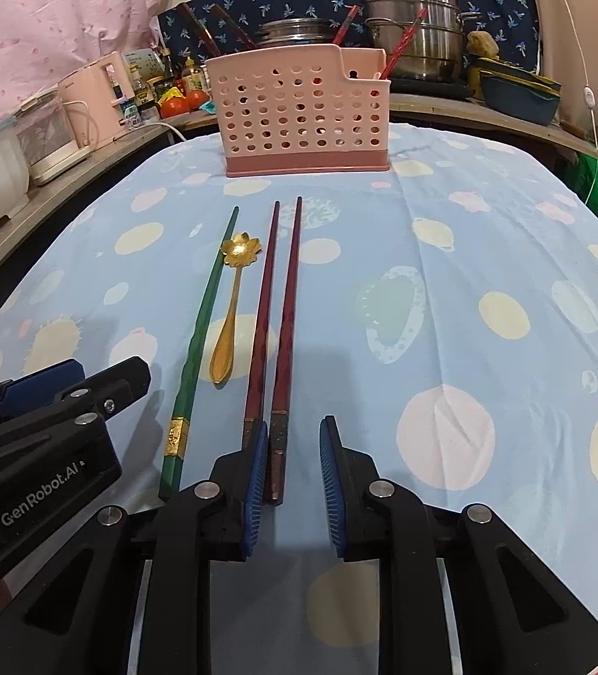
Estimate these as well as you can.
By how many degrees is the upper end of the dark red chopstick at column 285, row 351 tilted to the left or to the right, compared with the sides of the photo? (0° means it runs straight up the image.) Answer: 5° to the right
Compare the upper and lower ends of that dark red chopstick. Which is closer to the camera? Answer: the lower end
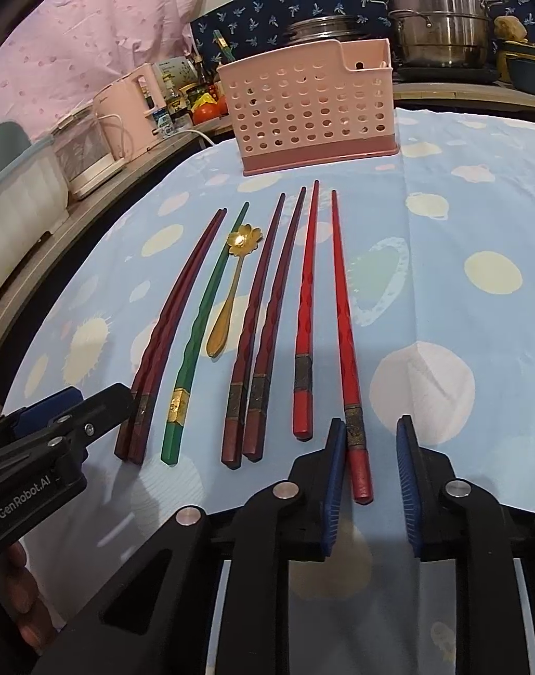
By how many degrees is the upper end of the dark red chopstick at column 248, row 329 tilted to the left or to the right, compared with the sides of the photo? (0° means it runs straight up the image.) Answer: 11° to the right
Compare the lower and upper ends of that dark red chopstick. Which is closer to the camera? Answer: the lower end
